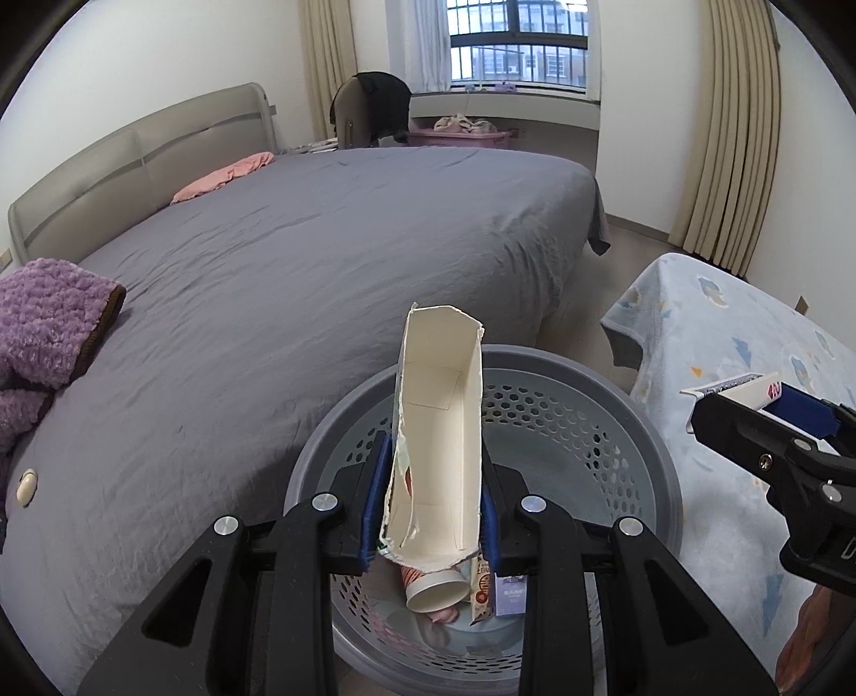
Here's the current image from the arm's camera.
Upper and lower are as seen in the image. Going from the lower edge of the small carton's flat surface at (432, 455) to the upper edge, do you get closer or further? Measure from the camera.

Further.

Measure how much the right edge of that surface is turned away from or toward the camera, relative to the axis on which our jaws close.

Away by 7°.

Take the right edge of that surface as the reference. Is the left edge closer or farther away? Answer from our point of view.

Closer.

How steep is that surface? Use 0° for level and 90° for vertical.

20°.

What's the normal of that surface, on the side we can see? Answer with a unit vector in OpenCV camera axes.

(0.14, -0.52, -0.84)

